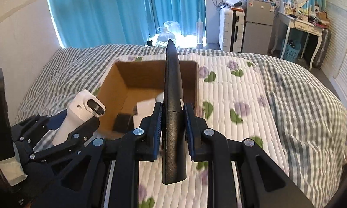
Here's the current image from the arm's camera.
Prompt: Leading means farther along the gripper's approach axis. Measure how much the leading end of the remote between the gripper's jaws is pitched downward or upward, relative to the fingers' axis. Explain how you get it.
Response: Ends: upper x=171, y=39; lower x=175, y=184
Axis, lower to upper (right, down, forward): [-0.02, -0.86, 0.51]
Fingers: [0.00, -0.48, 0.88]
Result: 30 degrees upward

